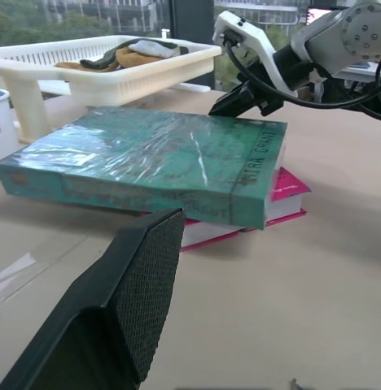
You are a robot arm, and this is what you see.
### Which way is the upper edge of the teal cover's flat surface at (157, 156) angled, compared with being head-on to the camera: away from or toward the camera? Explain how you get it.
Normal (right, down, forward): [-0.07, -0.84, -0.55]
Result: Away from the camera.

